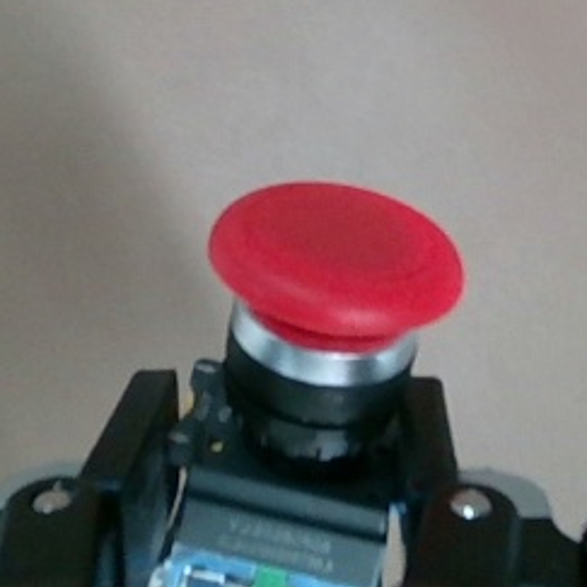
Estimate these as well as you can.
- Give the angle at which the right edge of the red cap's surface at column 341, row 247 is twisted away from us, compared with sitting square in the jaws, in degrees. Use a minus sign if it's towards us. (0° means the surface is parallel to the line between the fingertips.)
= 8
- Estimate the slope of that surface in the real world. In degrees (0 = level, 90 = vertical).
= 60 deg
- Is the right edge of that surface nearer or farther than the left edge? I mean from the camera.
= Farther
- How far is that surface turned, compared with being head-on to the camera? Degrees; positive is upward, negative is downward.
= 55
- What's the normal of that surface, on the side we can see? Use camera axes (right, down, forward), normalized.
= (0.09, -0.79, -0.61)
